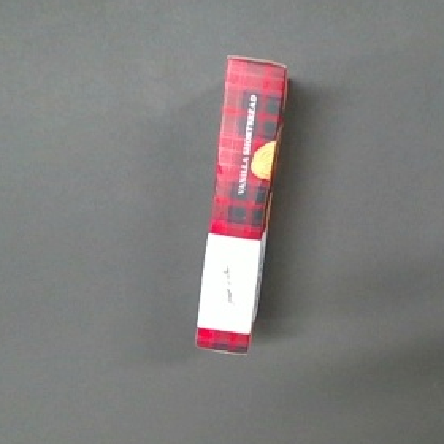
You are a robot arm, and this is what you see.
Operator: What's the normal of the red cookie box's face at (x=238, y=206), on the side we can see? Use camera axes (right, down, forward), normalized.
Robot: [-0.08, 0.15, -0.99]
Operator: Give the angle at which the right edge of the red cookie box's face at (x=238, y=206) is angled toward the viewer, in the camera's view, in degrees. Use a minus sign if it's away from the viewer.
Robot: 3
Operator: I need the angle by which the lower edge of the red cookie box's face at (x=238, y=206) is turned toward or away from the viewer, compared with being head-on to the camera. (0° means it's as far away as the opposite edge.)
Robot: away from the viewer by 7 degrees
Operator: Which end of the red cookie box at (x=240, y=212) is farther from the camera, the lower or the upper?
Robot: the lower end
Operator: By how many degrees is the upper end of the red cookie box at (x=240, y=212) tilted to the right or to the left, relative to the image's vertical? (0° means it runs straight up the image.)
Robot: to the right by 8 degrees
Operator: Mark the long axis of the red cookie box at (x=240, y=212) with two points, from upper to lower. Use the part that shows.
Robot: (x=260, y=60) and (x=222, y=352)
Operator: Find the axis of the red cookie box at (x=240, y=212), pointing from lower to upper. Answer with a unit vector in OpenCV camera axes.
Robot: [0.13, -0.98, -0.16]
